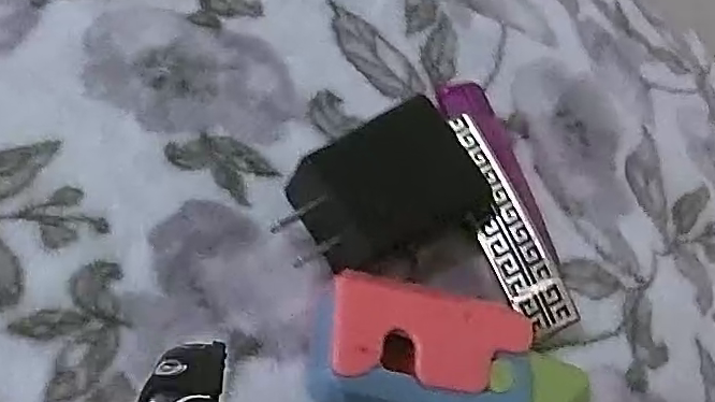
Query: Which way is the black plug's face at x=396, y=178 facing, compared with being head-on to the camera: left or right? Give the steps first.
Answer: Normal (right, down, forward): (0.31, -0.41, -0.86)
Result: right
